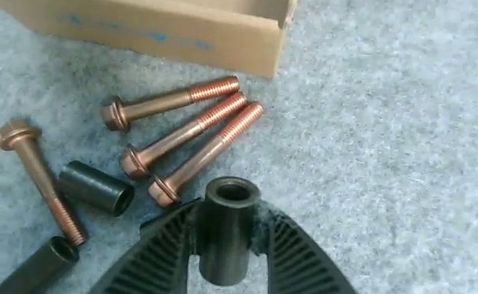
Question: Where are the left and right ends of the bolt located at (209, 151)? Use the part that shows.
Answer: (155, 200) and (260, 104)

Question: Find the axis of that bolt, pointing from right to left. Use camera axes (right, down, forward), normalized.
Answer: [-0.72, 0.67, -0.16]

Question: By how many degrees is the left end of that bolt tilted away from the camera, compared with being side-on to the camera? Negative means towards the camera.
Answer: -5

